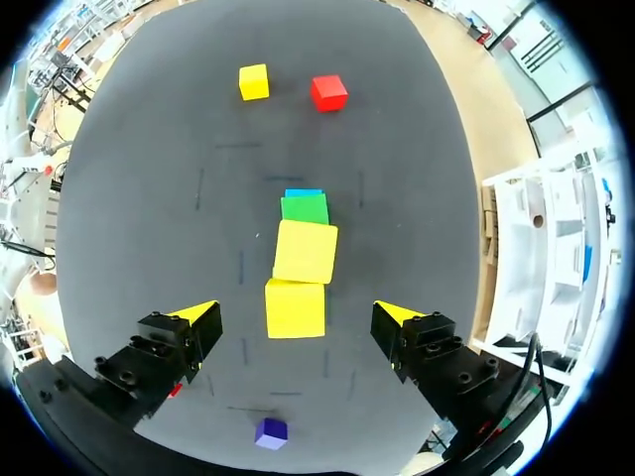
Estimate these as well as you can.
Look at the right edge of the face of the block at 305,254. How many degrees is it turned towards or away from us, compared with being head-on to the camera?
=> 3° away
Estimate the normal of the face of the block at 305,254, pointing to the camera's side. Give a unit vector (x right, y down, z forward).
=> x=0.12, y=-0.03, z=-0.99
